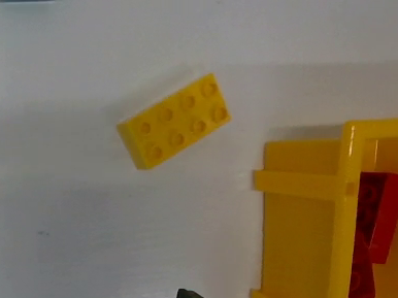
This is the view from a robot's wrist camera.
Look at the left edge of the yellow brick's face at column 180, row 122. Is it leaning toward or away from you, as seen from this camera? Toward
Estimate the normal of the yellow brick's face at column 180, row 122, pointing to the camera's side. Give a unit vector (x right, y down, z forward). [0.49, -0.01, -0.87]
